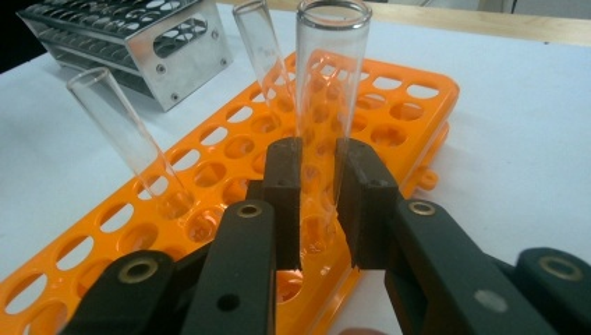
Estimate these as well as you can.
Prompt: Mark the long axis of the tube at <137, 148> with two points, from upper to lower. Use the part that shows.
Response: <82, 72> and <183, 214>

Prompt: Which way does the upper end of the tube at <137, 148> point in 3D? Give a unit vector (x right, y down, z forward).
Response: [-0.18, -0.71, -0.69]

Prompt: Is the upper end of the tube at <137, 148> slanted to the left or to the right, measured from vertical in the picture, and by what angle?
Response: To the left by 35 deg.

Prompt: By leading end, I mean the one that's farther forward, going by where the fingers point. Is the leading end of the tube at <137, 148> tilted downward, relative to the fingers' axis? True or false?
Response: True.

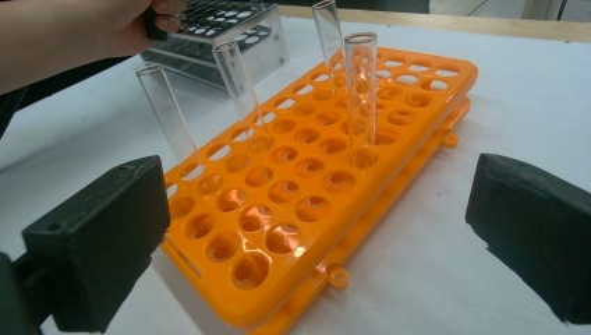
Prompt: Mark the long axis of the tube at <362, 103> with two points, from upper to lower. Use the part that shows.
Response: <361, 32> and <362, 168>

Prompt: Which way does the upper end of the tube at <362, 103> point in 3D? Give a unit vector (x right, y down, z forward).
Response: [-0.14, -0.79, -0.60]

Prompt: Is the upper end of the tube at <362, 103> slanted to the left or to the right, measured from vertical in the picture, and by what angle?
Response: 0 deg.

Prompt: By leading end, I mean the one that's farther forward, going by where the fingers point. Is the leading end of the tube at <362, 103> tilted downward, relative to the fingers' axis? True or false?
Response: True.

